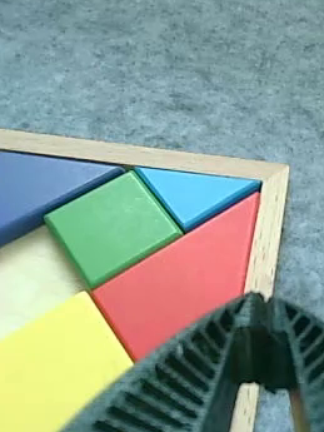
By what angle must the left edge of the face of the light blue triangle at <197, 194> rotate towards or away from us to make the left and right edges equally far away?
turn it 4 deg towards us
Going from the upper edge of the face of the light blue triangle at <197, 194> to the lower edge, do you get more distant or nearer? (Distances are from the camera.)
nearer
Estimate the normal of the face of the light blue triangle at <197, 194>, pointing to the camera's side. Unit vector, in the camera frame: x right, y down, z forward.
x=-0.11, y=-0.57, z=-0.81
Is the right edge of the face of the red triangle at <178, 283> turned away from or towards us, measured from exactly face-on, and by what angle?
6 deg towards
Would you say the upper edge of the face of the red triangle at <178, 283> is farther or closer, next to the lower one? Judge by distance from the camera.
farther
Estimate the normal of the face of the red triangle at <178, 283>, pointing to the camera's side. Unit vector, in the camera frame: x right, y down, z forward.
x=-0.11, y=-0.54, z=-0.83
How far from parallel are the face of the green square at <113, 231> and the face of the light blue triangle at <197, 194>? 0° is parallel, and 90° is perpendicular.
2 deg
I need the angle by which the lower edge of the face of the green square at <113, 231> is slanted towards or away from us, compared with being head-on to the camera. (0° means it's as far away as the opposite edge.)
33 deg towards
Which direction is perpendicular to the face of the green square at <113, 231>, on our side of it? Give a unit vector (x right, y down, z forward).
x=-0.13, y=-0.55, z=-0.82
